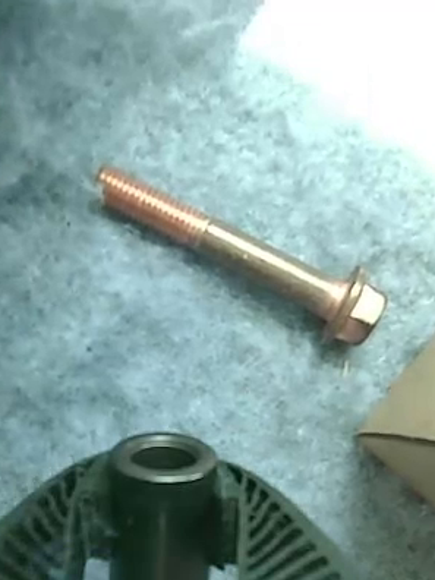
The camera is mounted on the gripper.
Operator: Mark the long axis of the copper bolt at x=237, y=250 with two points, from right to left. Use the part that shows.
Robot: x=378, y=321 and x=96, y=178
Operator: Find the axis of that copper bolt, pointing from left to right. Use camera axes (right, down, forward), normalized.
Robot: [0.89, 0.45, -0.05]
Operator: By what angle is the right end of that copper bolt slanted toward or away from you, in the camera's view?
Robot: 3° toward.
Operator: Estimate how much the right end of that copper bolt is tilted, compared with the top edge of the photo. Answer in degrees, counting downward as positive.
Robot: 27
